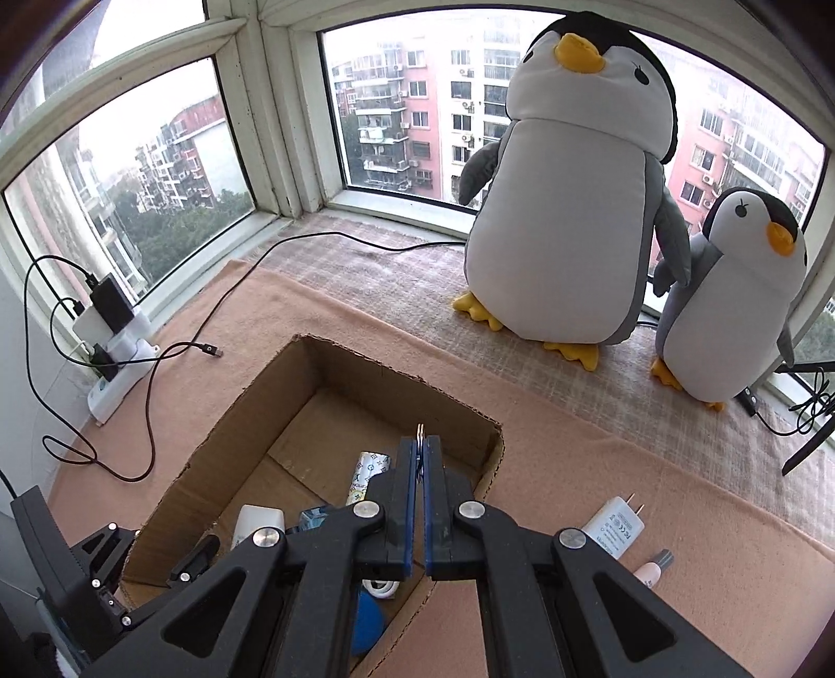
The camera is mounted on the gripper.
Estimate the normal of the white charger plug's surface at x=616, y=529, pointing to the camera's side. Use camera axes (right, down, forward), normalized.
x=-0.07, y=-0.64, z=-0.76
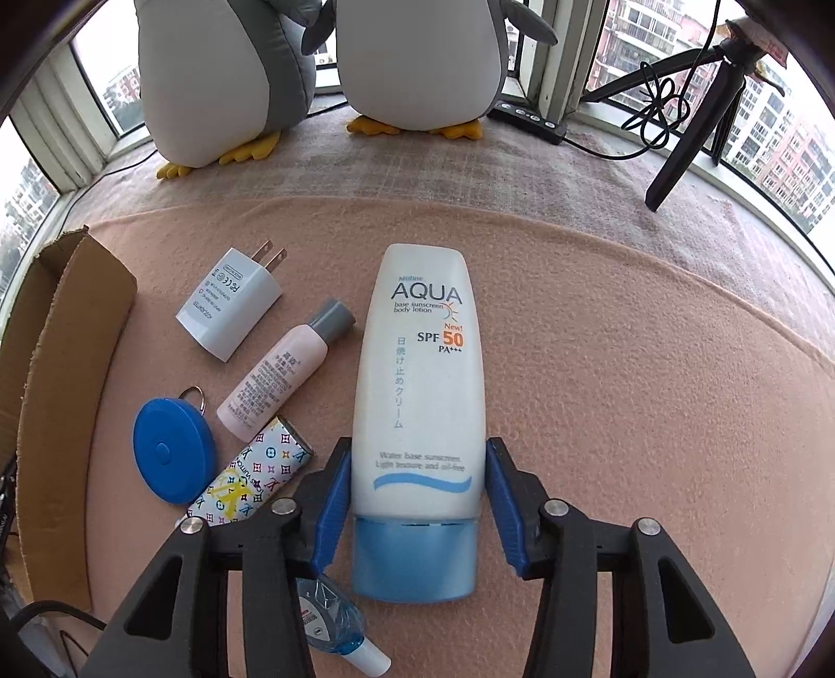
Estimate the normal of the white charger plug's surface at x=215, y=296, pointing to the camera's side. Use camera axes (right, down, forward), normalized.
x=-0.01, y=-0.39, z=-0.92
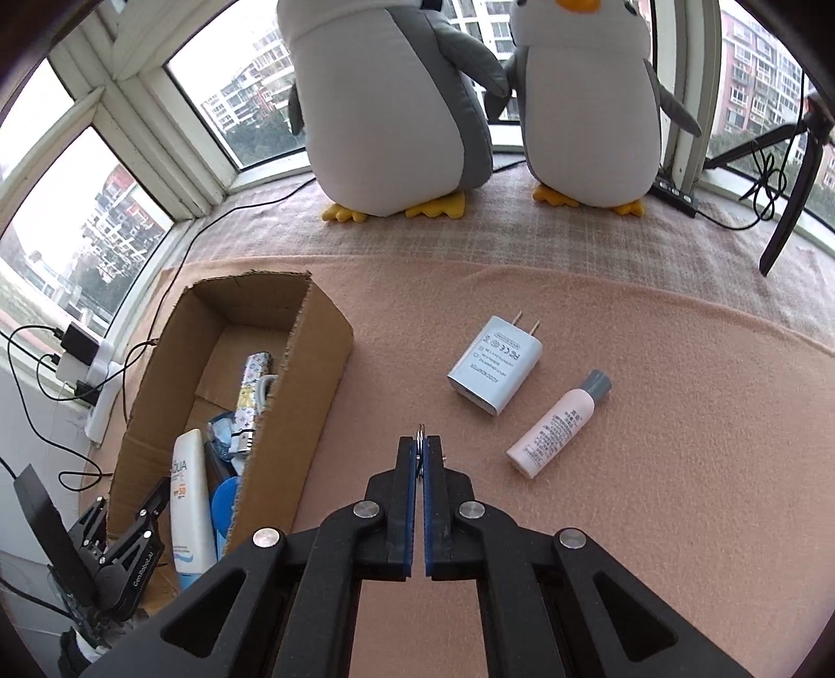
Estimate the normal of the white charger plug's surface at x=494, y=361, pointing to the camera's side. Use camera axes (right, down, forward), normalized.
x=-0.26, y=-0.47, z=-0.84
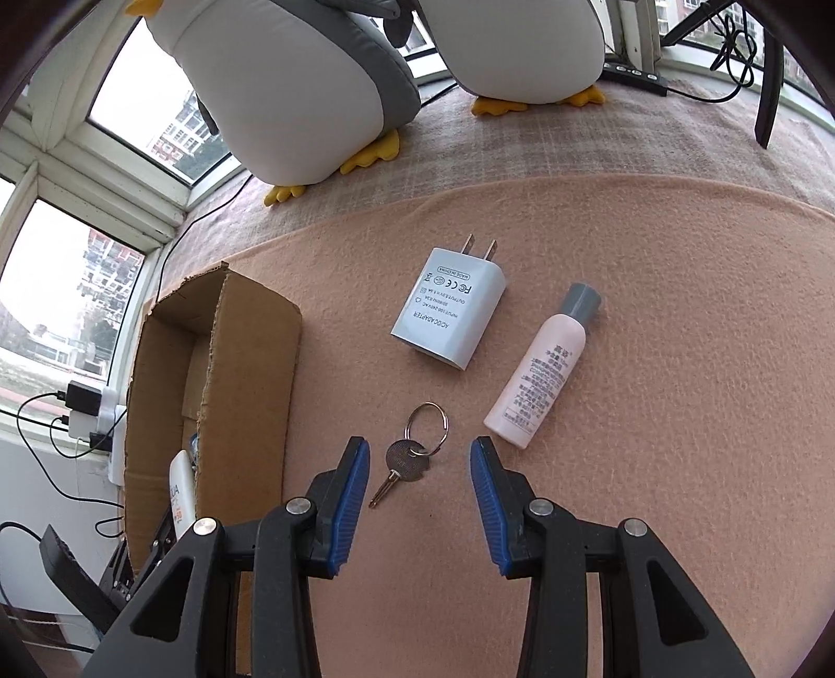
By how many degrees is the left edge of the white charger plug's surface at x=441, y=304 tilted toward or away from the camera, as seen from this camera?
Away by 23°.
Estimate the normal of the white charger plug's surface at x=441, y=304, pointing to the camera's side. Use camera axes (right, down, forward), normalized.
x=-0.42, y=-0.30, z=-0.86
